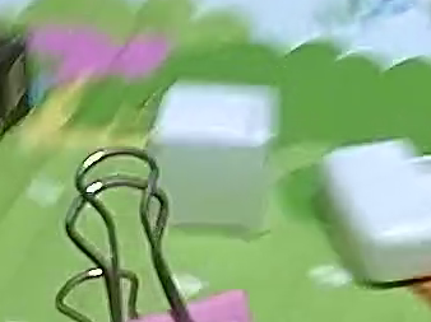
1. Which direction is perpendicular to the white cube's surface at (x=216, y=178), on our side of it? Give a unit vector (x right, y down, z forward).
[-0.03, 0.46, -0.89]
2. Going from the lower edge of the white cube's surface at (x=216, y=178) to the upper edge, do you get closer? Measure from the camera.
Yes.
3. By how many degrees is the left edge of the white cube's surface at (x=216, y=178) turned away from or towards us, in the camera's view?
2 degrees away from us.
